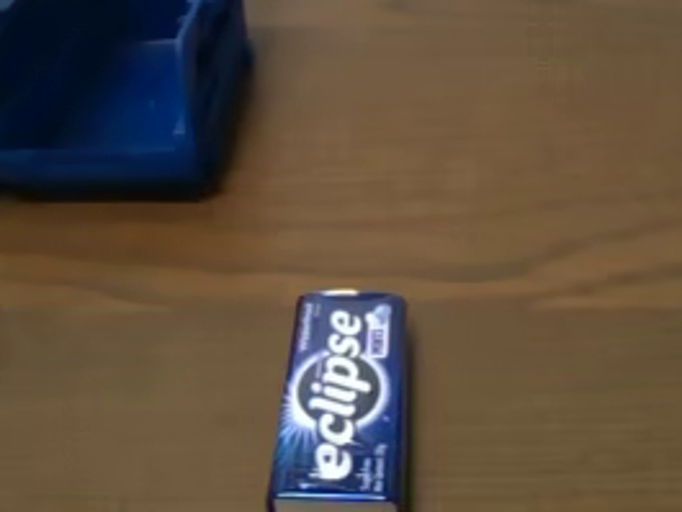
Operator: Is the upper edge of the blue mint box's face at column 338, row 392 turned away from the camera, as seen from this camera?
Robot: Yes
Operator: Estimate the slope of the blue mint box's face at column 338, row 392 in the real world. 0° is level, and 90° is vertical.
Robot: 1 deg
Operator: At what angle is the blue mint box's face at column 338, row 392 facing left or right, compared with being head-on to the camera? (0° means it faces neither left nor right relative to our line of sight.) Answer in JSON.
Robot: {"direction": "left", "degrees": 5}
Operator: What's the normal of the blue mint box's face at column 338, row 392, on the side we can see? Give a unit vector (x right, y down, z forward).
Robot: [-0.07, -0.71, -0.70]
